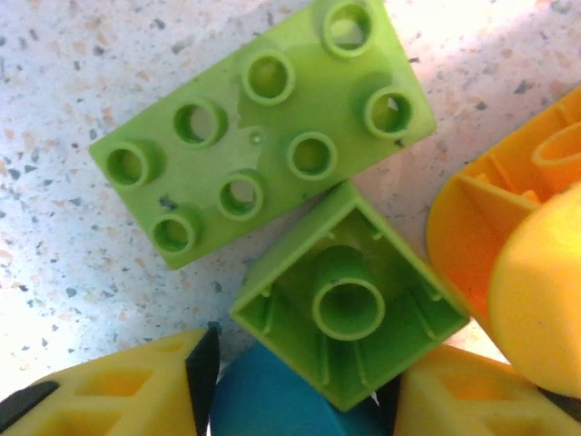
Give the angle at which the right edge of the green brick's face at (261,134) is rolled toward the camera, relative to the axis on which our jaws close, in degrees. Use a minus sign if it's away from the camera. 1
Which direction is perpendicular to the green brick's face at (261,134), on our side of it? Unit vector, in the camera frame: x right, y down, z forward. x=-0.03, y=0.27, z=-0.96
